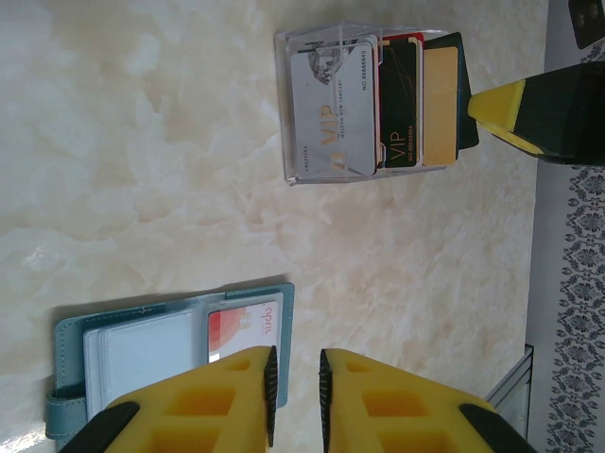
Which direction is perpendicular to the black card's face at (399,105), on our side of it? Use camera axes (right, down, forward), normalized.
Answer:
x=0.04, y=0.27, z=-0.96
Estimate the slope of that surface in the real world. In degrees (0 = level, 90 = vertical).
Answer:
38 degrees
